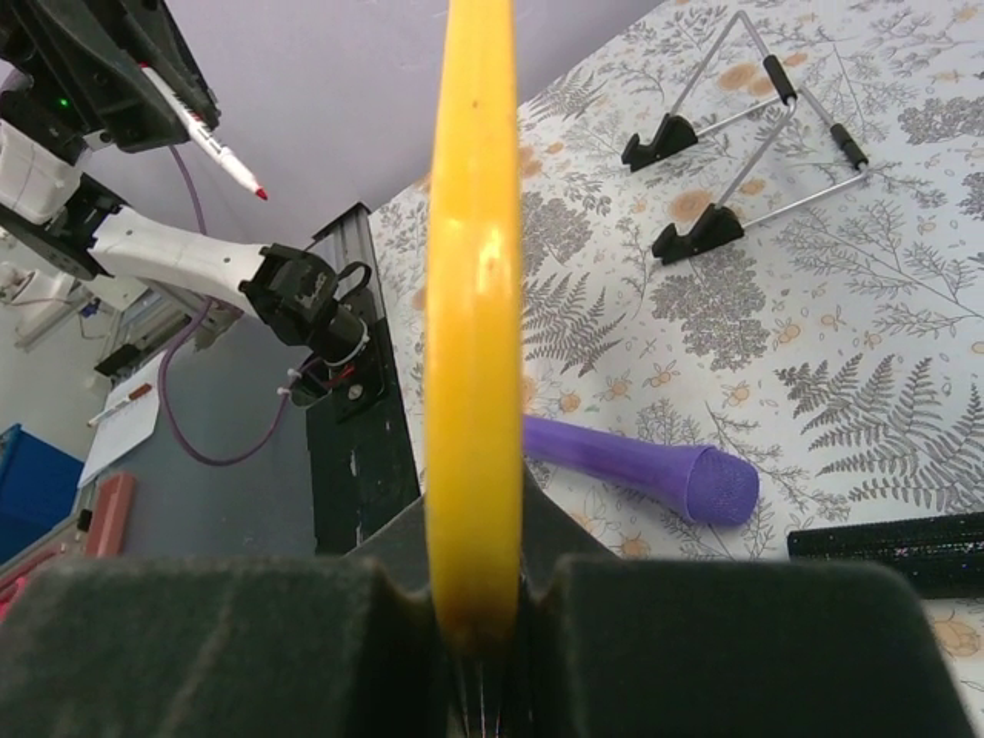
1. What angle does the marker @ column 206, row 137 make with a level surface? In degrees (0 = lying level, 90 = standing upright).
30 deg
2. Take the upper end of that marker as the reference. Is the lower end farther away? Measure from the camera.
no
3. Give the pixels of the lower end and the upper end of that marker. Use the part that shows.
column 263, row 201 and column 140, row 64
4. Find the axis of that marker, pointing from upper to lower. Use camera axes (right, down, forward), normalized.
(0.66, 0.69, -0.30)
